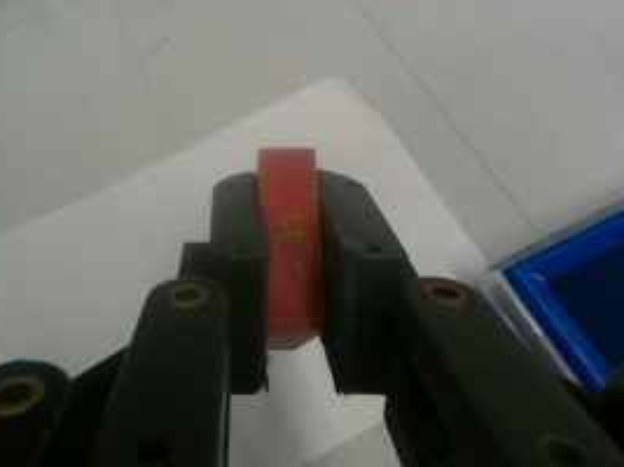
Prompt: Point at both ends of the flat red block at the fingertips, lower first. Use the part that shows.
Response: x=298, y=349 and x=288, y=147

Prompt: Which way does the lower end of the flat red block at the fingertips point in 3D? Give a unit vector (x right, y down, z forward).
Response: [0.06, 0.92, -0.39]

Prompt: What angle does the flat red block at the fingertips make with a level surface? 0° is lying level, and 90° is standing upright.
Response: 2°

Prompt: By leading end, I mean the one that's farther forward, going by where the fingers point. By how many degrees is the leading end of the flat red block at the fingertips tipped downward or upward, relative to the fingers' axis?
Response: 44° upward

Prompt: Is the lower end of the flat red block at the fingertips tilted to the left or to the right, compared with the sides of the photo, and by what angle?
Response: 3° to the right

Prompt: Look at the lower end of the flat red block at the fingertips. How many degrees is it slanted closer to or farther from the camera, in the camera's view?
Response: 23° closer to the camera

